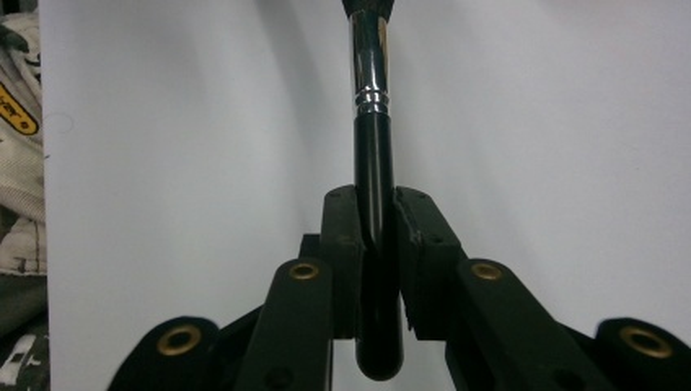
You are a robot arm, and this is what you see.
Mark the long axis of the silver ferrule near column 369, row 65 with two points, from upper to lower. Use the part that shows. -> column 367, row 11 and column 370, row 115
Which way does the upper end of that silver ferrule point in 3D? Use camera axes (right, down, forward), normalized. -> (0.00, -0.96, 0.28)
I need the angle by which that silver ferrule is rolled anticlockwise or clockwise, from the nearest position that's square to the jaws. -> 0 degrees
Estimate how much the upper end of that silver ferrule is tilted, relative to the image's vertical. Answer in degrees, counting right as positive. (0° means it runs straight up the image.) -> -1
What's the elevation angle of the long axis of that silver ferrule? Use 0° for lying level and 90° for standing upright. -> 6 degrees
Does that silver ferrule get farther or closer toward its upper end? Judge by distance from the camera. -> farther
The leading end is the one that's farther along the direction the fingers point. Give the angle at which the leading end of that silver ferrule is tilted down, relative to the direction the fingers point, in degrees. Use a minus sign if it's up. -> -56
